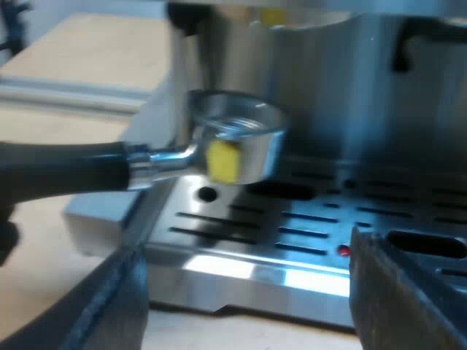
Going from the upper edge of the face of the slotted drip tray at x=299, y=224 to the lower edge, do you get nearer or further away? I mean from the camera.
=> Nearer.
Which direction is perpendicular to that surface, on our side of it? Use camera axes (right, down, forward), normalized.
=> [-0.04, -0.73, -0.68]
